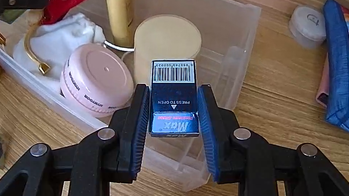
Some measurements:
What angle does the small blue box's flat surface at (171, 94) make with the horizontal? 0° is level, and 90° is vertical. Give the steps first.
Normal (right, down, forward): [0.00, -0.40, -0.91]
Up: [0.08, -0.47, -0.88]
Result: 6°

